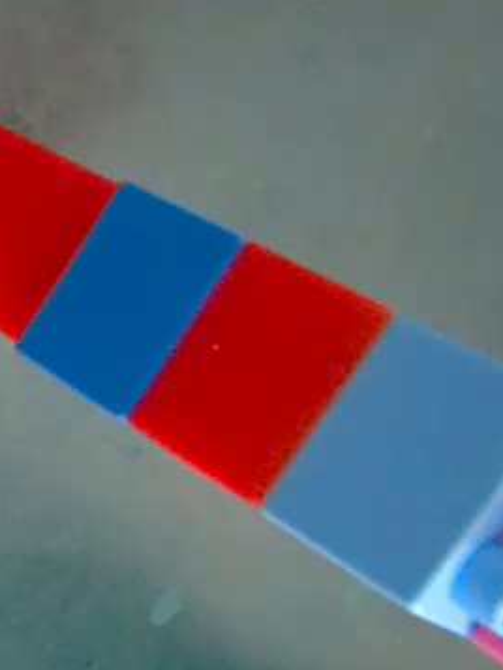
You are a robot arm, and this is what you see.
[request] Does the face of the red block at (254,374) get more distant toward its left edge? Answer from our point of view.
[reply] yep
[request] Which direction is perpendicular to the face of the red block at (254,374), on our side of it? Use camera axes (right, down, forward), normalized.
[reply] (-0.39, -0.17, -0.90)
